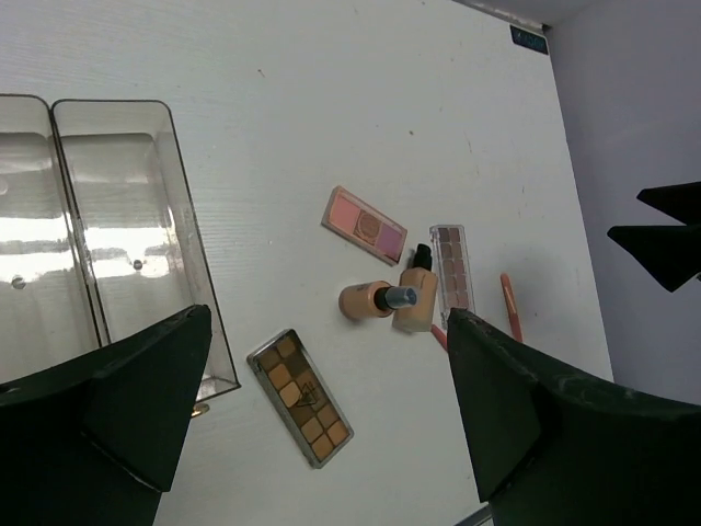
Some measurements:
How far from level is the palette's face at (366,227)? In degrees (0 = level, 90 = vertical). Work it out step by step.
Normal (right, down, forward): [0.55, -0.16, -0.82]
Up: [0.56, -0.14, -0.82]
Result: 1°
